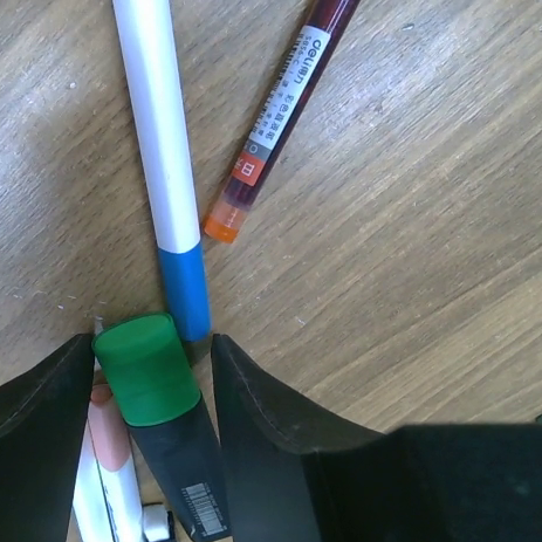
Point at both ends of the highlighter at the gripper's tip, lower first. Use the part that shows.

(217, 541) and (128, 319)

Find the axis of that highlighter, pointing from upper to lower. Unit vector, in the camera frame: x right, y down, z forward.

(0.24, 0.90, 0.36)

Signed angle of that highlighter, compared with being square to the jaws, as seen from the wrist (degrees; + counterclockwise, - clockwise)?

21

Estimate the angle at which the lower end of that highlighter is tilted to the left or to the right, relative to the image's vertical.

22° right.

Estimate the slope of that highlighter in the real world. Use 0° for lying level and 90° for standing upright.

7°.

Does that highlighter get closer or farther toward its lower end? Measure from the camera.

Farther.

